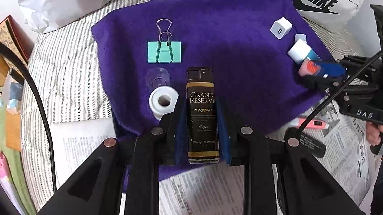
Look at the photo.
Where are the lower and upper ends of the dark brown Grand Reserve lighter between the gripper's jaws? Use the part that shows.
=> column 204, row 163 and column 200, row 67
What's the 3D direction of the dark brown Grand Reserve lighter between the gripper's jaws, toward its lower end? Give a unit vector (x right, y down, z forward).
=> [0.02, 0.98, -0.21]
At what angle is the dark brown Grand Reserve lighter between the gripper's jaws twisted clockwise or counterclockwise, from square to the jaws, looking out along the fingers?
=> Counterclockwise by 3°
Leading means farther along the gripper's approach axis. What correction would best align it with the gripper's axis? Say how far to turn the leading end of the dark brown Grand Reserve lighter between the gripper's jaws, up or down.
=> Turn it down by 46°
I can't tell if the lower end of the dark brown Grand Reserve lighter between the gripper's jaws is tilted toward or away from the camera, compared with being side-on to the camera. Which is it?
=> Toward the camera
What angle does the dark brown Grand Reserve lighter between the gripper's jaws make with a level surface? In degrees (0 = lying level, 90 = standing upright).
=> 3°
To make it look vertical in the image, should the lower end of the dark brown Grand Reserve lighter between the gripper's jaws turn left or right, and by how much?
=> Turn it left by 3°
